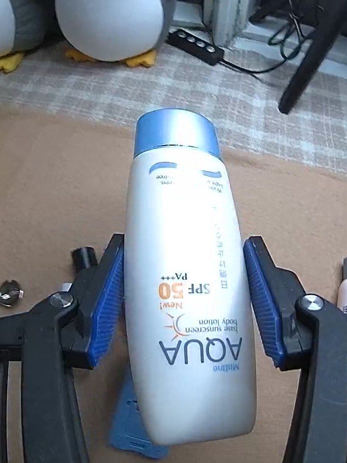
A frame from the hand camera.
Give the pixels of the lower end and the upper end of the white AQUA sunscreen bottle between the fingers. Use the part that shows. (204, 443) and (177, 107)
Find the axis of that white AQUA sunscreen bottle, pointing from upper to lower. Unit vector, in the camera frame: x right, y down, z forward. (0.05, 0.94, -0.34)
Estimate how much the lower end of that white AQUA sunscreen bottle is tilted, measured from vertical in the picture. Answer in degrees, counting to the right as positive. 5
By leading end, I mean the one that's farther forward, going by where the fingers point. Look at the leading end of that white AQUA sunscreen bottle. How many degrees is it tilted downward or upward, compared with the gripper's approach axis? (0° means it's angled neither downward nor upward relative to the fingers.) 43 degrees up.
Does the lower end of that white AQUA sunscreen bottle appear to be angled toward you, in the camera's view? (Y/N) Y
